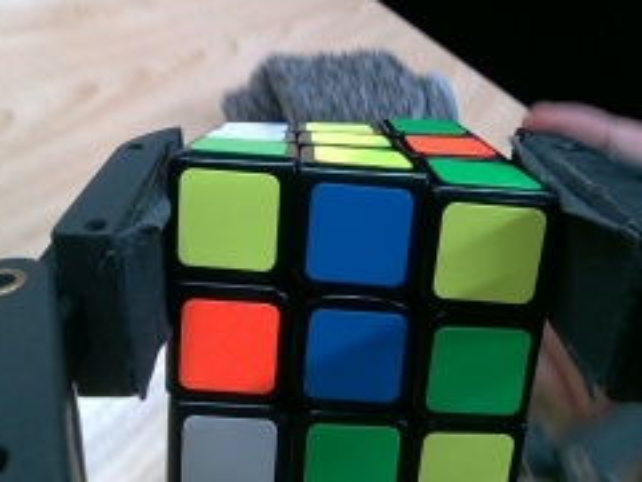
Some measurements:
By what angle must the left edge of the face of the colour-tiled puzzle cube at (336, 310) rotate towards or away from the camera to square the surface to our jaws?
turn it 3° towards the camera

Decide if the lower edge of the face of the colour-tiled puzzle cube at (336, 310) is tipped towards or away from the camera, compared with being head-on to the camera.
away

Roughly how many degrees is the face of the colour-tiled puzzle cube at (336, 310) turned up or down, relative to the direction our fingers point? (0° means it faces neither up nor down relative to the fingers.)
8° up

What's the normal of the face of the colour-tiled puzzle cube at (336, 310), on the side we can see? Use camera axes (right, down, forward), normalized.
[-0.01, 0.29, -0.96]

